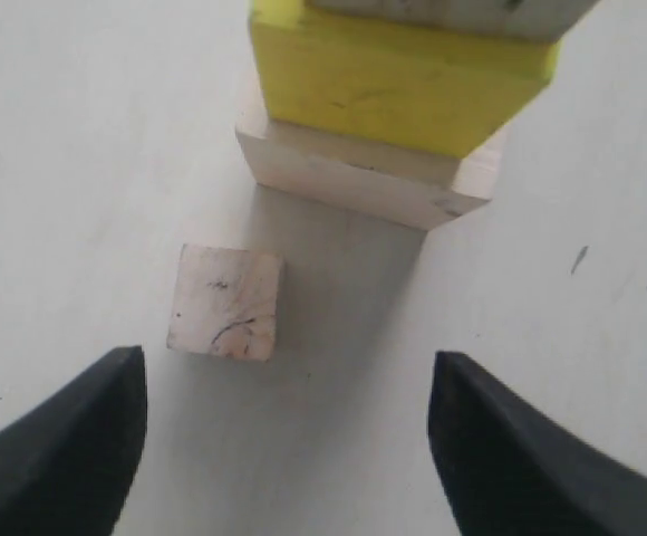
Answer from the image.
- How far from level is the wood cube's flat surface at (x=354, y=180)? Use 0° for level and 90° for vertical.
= 89 degrees.
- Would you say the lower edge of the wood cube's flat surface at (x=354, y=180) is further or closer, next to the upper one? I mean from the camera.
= Further.
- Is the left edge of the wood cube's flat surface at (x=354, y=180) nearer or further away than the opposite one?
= Further away.
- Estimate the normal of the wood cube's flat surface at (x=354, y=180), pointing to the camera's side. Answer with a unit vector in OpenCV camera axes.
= x=-0.27, y=0.96, z=-0.07
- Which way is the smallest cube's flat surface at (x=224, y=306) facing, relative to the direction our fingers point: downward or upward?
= Upward.
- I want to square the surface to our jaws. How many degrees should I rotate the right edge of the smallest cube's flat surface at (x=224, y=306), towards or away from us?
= Turn it 2 degrees away from us.
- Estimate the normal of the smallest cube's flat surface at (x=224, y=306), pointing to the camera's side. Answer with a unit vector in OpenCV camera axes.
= x=0.03, y=-0.07, z=-1.00
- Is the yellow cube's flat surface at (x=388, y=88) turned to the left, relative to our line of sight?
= Yes.
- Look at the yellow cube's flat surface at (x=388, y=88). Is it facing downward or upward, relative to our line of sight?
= Downward.
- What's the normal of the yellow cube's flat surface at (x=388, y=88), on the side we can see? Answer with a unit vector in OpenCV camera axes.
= x=-0.24, y=0.97, z=-0.08
